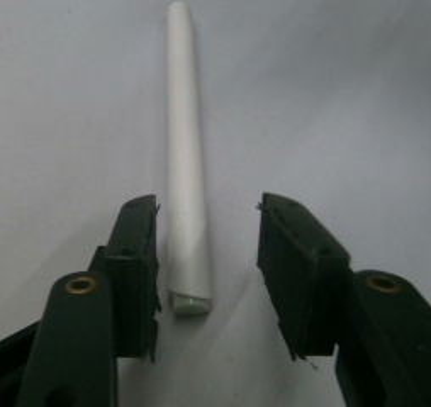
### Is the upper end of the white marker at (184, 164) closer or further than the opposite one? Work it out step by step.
Ends: upper (178, 2); lower (191, 313)
Axis, lower to upper (right, down, forward): (-0.08, -0.86, 0.51)
Result: Further.

